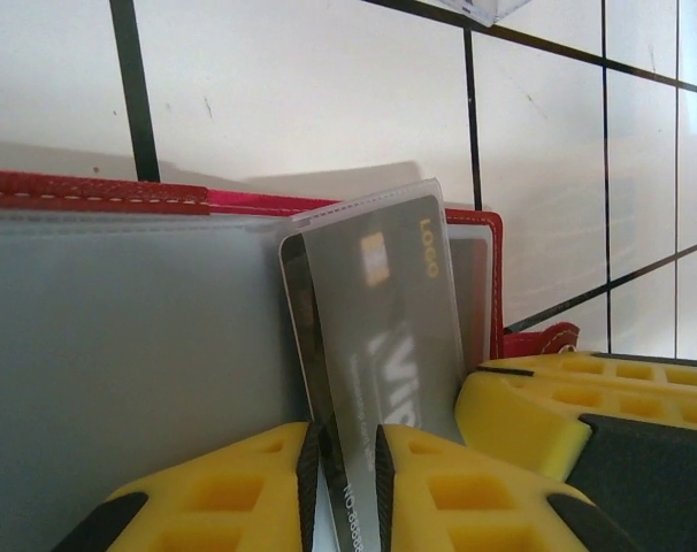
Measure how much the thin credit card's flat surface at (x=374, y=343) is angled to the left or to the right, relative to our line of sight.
44 degrees to the right.
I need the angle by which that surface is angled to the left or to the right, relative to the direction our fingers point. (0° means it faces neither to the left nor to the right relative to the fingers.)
42 degrees to the right.
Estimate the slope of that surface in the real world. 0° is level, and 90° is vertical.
1 degree.
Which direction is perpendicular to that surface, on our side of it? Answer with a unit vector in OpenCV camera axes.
(0.65, 0.04, -0.76)
